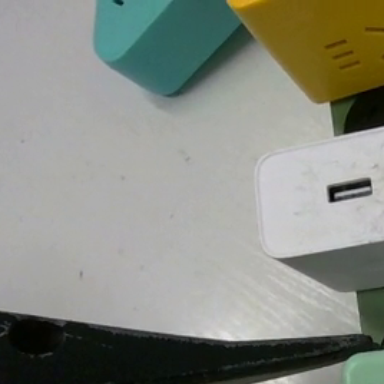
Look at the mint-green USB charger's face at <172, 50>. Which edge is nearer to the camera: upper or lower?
upper
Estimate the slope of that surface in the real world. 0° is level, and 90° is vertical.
80 degrees
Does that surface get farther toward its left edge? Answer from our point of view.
nope
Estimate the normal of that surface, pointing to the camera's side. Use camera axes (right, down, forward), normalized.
x=0.25, y=0.70, z=-0.67
